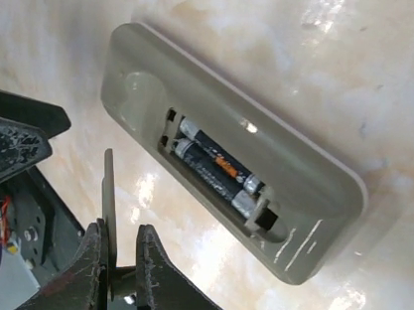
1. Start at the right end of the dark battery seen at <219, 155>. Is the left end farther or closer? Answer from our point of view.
Farther
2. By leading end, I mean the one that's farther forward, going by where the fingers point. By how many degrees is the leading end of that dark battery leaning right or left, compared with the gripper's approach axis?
35 deg left
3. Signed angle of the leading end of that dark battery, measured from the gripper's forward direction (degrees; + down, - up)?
1
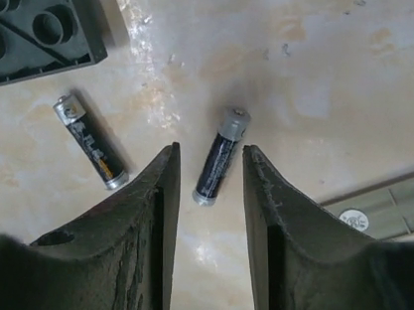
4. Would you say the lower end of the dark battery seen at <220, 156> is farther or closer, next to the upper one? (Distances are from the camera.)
Farther
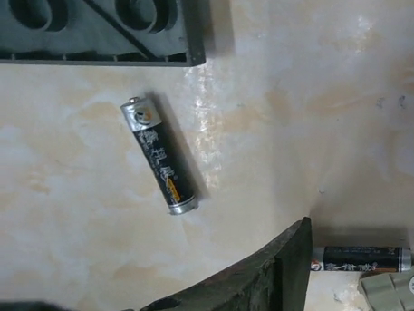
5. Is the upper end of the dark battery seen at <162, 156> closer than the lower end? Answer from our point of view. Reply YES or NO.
YES
